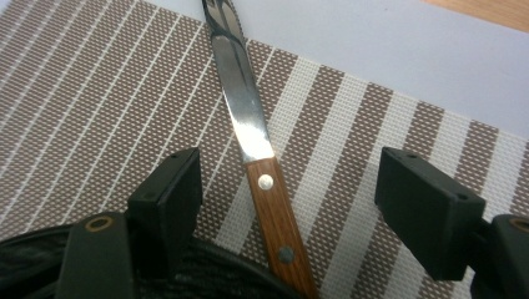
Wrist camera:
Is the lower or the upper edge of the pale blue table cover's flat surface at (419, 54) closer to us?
Lower.
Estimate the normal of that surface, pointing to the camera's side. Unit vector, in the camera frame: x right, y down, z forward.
(-0.06, -0.22, -0.97)
